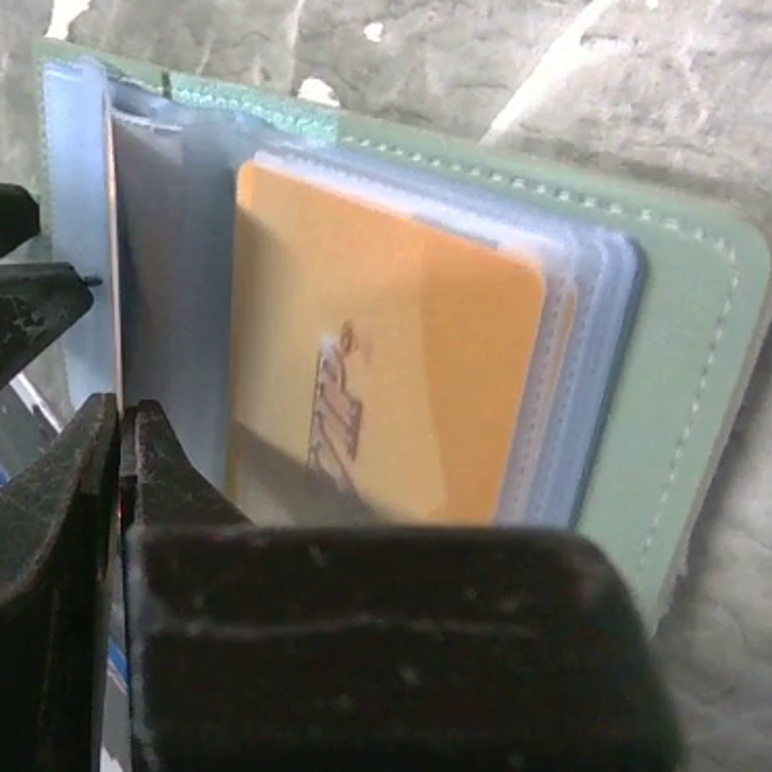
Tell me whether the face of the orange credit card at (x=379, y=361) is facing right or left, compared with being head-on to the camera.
left

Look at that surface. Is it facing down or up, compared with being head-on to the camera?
down

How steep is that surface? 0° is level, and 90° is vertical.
1 degree

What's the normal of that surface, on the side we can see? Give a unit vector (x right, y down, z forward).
[-0.68, 0.29, -0.67]

